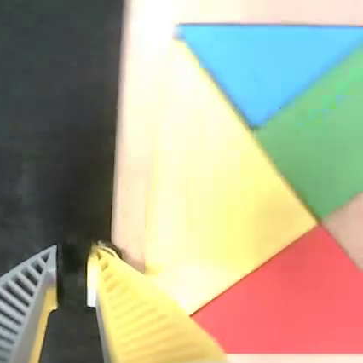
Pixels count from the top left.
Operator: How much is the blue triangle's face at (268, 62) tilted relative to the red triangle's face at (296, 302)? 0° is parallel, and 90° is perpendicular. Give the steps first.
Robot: Normal (right, down, forward): [0.22, 0.35, -0.91]
Other normal: [0.23, 0.32, -0.92]
Result: 2 degrees.
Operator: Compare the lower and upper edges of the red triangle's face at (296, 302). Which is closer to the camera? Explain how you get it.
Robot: Normal (right, down, forward): [0.23, 0.32, -0.92]
Result: Upper.
